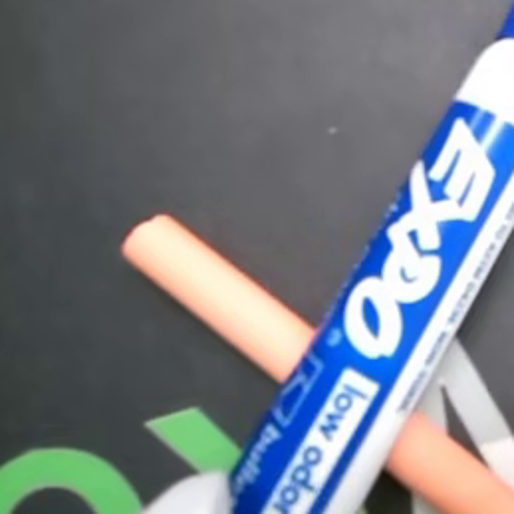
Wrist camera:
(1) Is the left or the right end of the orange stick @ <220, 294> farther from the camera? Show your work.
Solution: Ends: left <135, 225>; right <302, 359>
Axis, right to left (right, down, forward): x=-0.73, y=-0.61, z=0.31
Result: The left end
